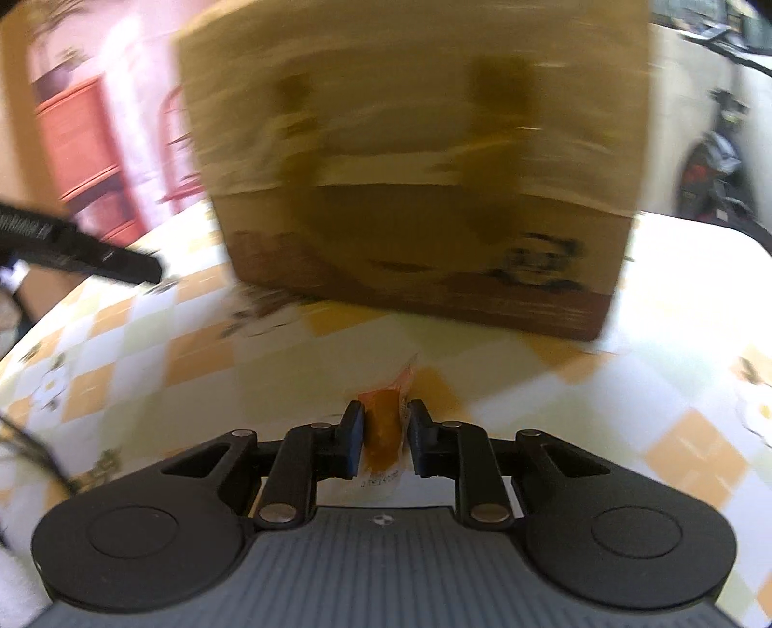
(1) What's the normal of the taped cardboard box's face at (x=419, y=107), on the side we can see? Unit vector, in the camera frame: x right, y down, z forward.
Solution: (-0.39, 0.58, -0.71)
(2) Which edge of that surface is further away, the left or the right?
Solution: Left
